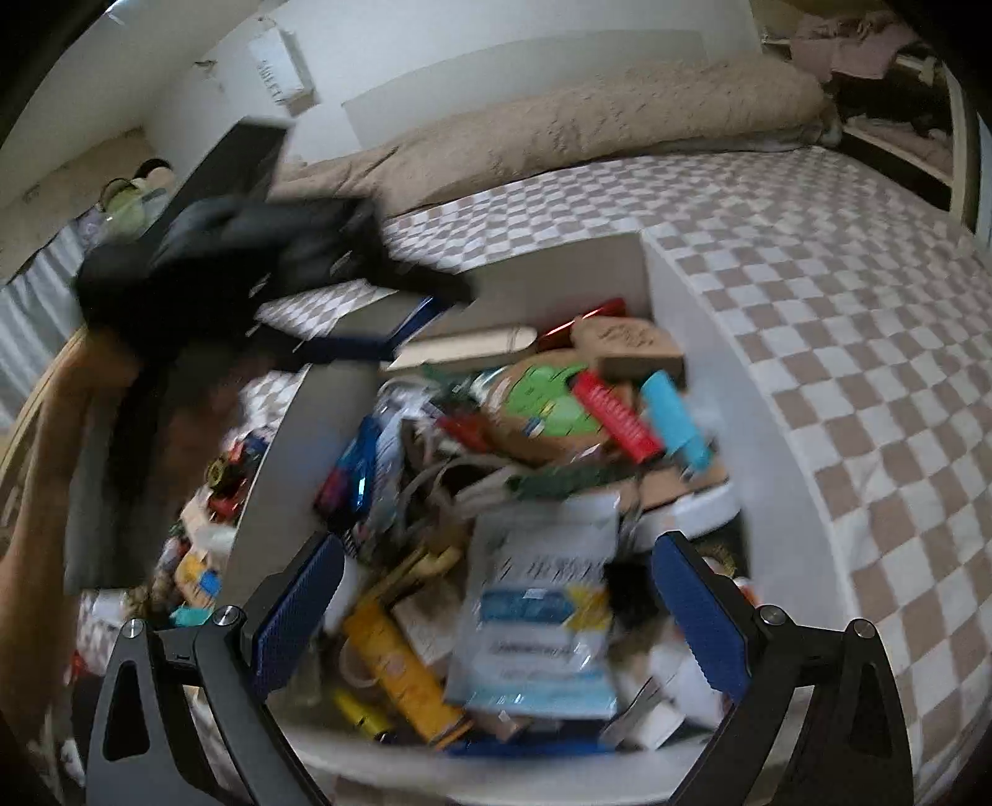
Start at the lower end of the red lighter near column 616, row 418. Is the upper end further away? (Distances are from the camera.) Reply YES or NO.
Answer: YES
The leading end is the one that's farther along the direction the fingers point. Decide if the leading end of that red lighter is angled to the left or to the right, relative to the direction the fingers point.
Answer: To the left.
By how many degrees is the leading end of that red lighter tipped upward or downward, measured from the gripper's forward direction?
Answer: Upward by 27°.
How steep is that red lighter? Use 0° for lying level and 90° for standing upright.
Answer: 1°.
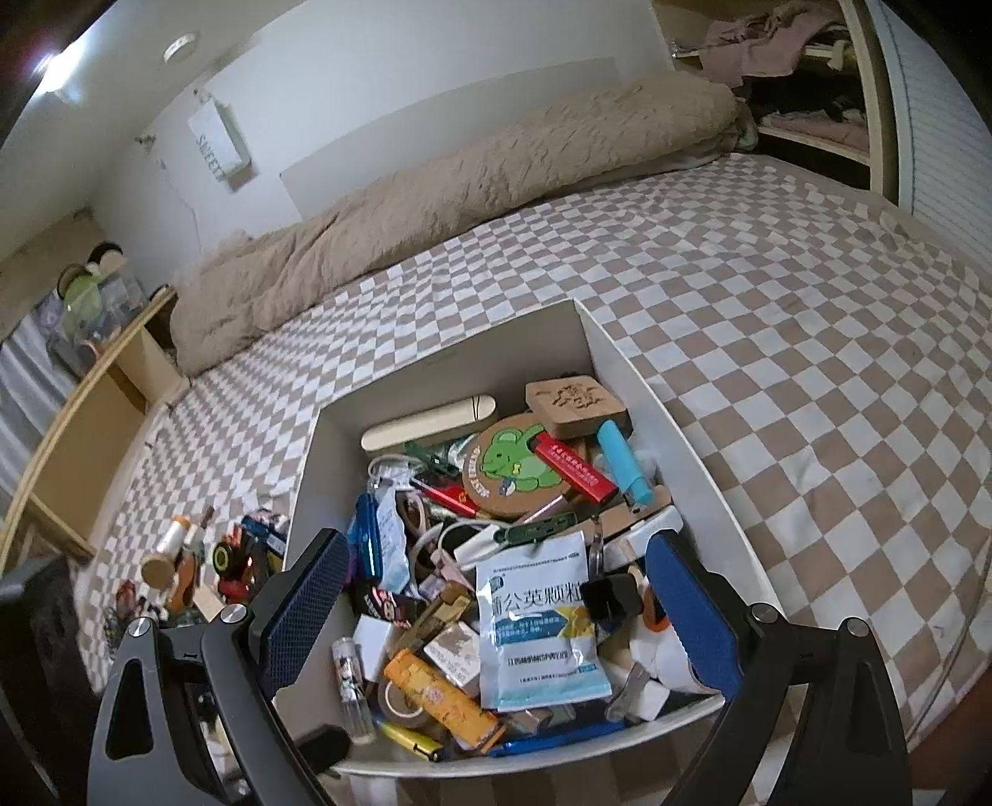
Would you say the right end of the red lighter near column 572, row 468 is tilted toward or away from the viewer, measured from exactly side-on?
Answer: Toward the viewer.
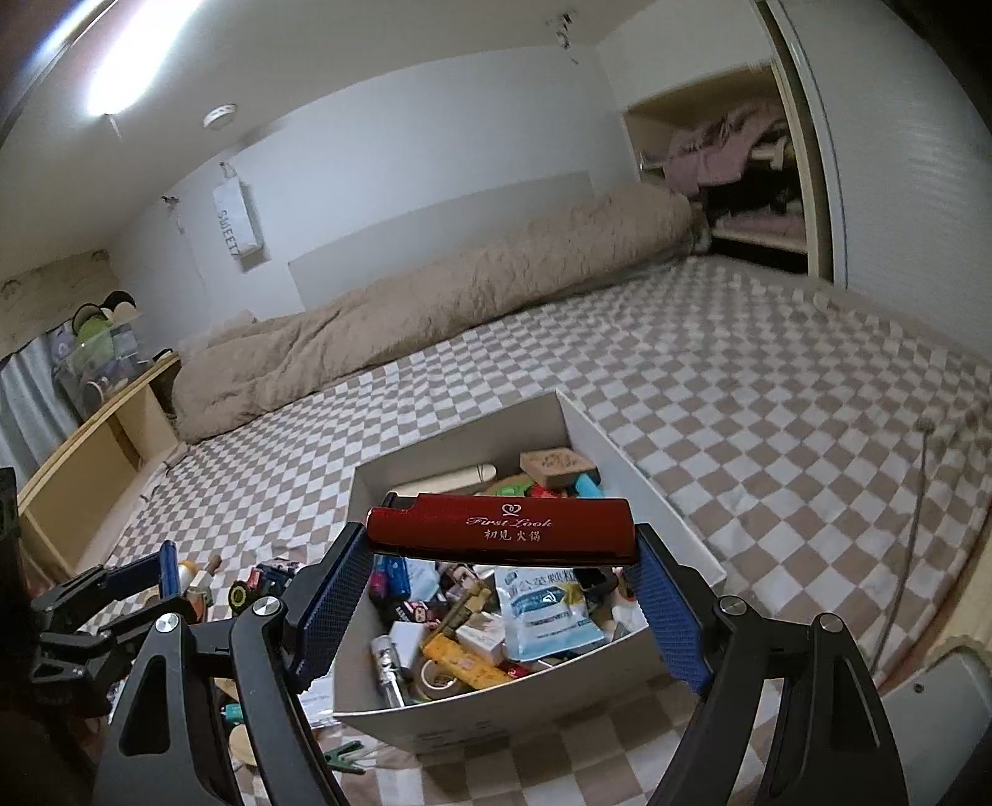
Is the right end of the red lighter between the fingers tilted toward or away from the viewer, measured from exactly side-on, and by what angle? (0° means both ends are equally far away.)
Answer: Toward the viewer by 3°.
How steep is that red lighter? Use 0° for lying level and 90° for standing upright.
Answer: 16°.
